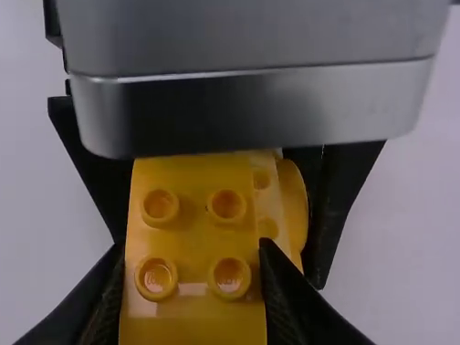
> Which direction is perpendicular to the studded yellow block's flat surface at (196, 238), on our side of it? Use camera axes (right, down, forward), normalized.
x=0.11, y=-0.45, z=-0.89
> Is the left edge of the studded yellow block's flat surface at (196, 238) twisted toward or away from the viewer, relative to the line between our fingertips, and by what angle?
2 degrees toward
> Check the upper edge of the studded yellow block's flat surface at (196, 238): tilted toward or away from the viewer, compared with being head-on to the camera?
away
